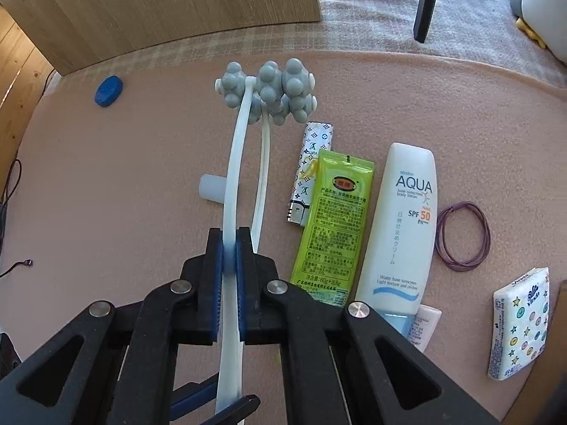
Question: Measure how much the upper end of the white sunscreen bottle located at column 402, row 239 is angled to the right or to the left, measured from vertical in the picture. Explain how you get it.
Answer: Ends: upper column 409, row 143; lower column 379, row 332
Result: 9 deg right

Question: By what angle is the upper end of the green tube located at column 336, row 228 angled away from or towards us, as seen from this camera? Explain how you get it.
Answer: Ends: upper column 350, row 153; lower column 315, row 301
Axis, lower to upper (right, down, forward): (0.26, -0.95, 0.18)
Result: 10 deg away

